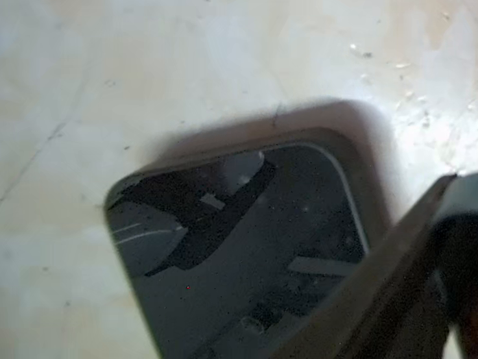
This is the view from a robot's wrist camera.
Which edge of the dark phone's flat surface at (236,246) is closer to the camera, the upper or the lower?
upper

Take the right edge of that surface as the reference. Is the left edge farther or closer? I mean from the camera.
farther

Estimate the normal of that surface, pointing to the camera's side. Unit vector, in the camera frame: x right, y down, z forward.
[-0.64, 0.45, -0.63]

